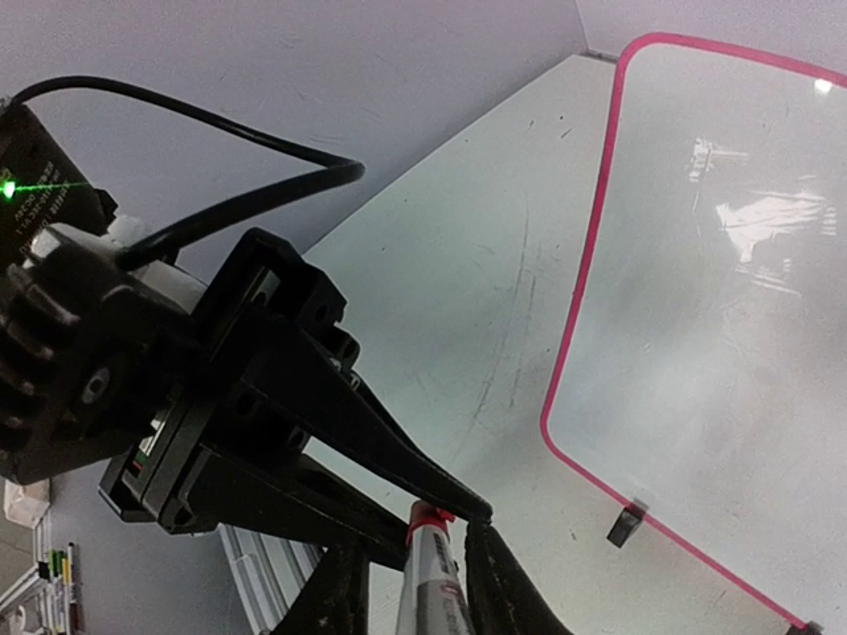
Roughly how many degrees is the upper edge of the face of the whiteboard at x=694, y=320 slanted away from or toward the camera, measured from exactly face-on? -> Toward by 19°
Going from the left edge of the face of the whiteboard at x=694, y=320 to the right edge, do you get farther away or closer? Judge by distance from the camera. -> Closer
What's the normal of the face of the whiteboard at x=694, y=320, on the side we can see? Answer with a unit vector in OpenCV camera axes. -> x=-0.77, y=0.30, z=-0.57
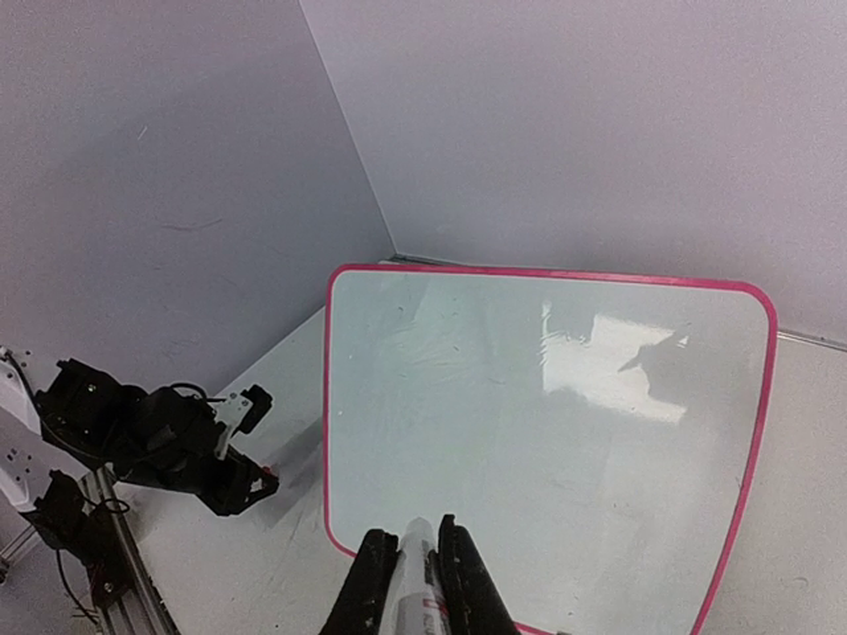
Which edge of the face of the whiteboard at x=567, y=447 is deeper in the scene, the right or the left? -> Left
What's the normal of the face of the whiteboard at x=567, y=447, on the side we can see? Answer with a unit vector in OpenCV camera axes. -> x=-0.55, y=0.05, z=-0.83
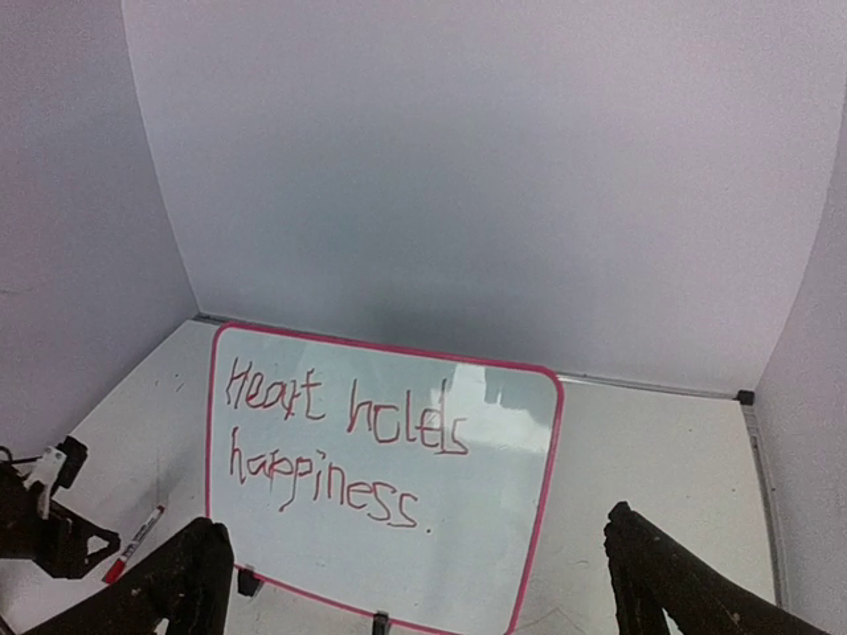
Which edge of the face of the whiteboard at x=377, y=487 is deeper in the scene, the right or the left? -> Left
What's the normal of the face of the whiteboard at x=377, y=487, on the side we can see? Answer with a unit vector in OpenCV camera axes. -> x=-0.24, y=-0.04, z=-0.97
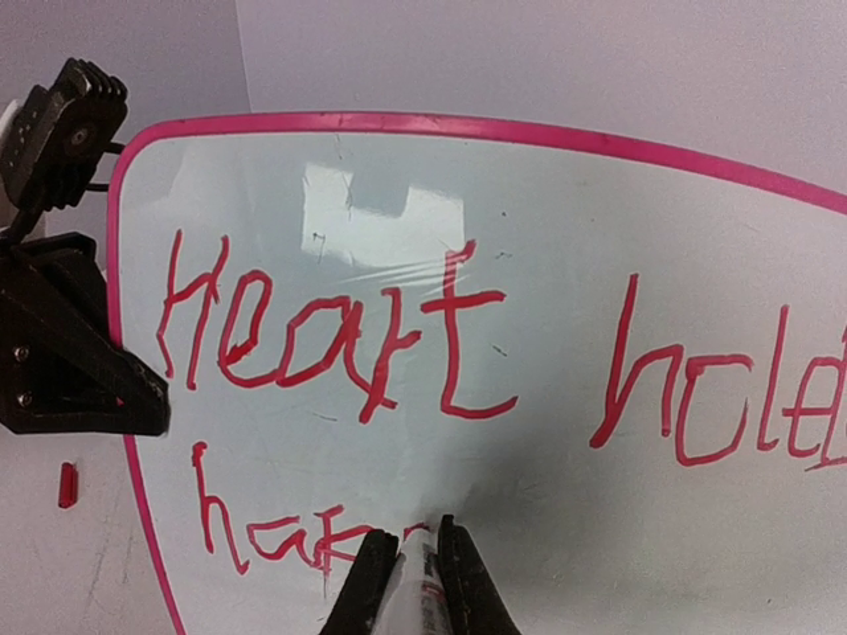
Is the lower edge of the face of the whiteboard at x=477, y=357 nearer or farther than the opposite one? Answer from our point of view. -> Farther
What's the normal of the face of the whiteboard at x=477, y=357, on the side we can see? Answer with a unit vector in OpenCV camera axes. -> x=-0.16, y=0.20, z=-0.97
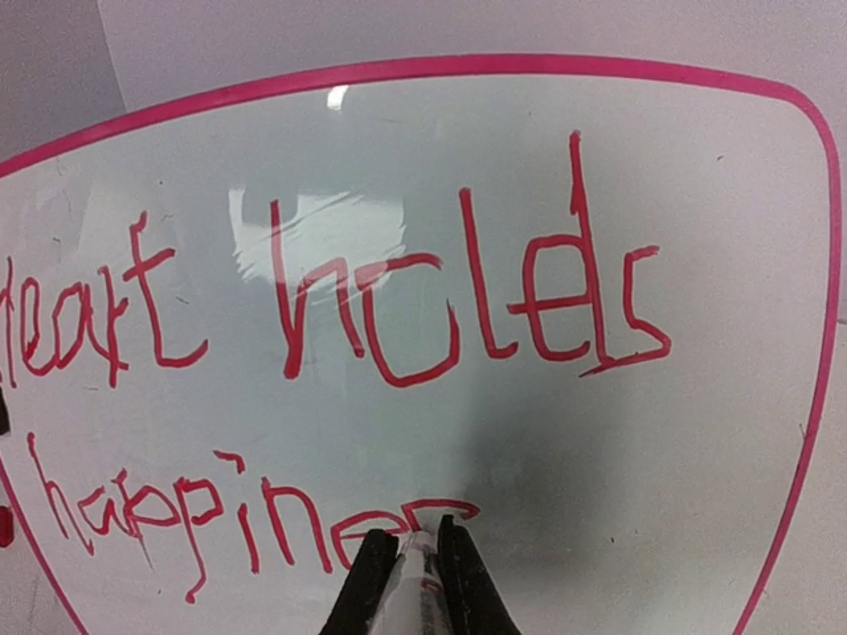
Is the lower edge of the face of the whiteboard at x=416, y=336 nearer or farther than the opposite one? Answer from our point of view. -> Farther
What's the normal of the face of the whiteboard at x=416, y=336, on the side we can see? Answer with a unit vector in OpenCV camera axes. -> x=-0.04, y=0.20, z=-0.98
